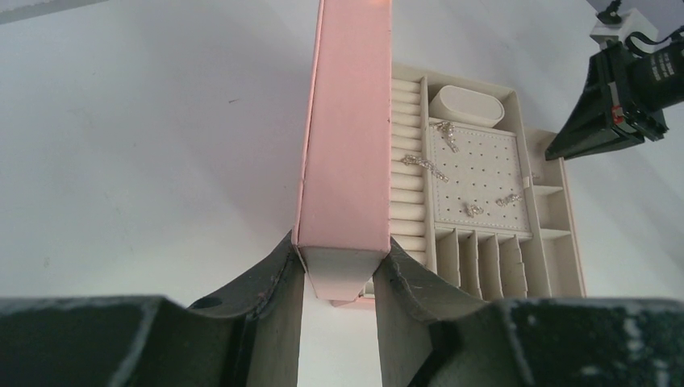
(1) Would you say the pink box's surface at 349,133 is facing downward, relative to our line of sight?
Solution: nope
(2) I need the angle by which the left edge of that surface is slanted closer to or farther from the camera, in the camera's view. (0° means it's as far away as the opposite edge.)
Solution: closer by 3°
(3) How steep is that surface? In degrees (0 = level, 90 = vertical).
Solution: 12°
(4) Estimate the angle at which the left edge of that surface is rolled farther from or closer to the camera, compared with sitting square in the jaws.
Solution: closer by 2°
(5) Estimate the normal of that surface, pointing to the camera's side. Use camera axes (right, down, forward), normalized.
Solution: [0.02, -0.38, -0.93]
